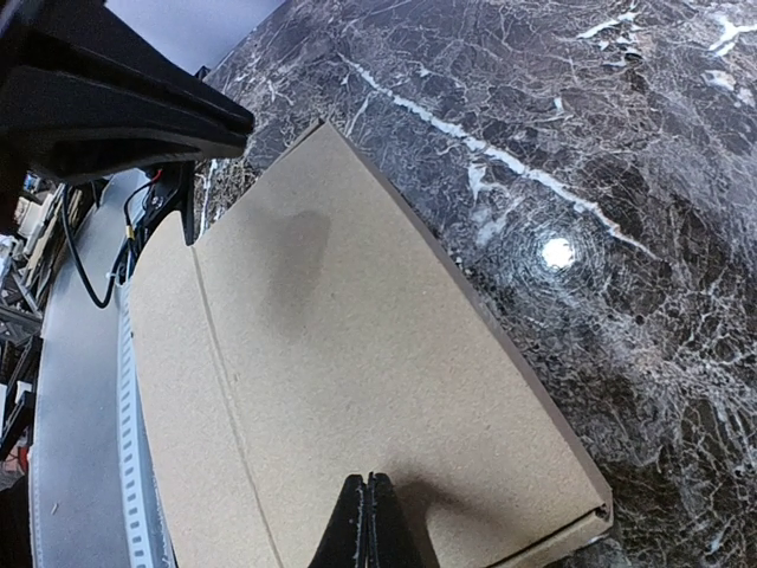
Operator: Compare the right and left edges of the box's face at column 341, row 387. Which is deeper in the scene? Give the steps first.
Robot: Normal (right, down, forward): (-0.47, -0.35, -0.81)
Result: Left
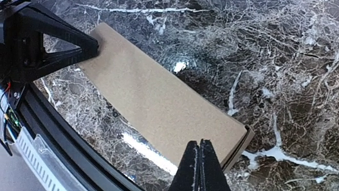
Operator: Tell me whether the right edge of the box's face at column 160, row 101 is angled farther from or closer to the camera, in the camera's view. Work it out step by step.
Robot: Normal (right, down, forward): (-0.36, -0.28, -0.89)
Result: Closer
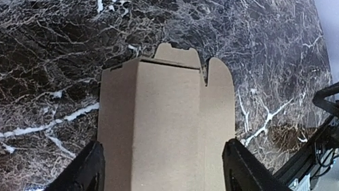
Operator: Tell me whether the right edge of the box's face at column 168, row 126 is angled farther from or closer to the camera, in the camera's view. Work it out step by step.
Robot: Normal (right, down, forward): (0.50, -0.02, -0.87)
Result: Farther
